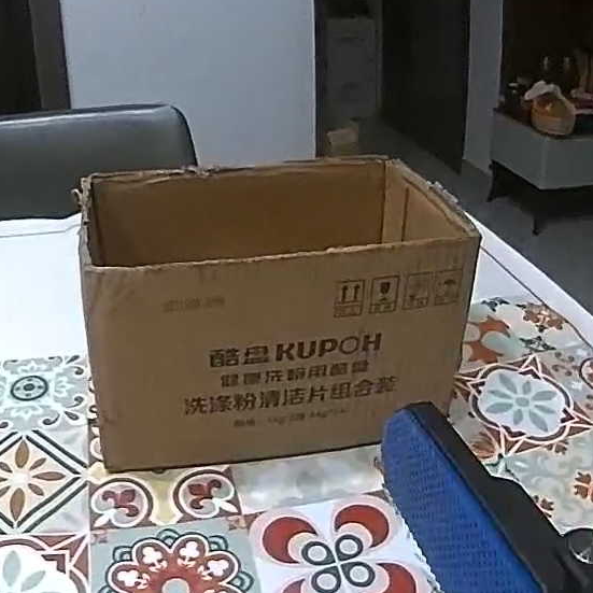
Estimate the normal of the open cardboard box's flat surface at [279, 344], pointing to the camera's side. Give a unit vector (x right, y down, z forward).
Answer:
x=0.24, y=0.52, z=-0.82
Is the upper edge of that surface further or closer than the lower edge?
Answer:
closer
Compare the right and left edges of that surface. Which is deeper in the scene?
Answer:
the right edge
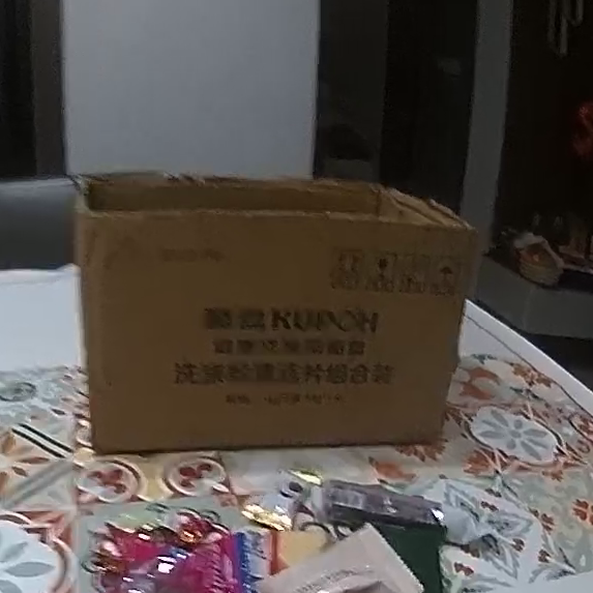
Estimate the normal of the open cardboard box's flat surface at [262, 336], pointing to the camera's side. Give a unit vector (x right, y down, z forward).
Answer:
x=0.25, y=0.34, z=-0.91
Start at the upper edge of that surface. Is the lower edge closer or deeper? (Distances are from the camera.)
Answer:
deeper
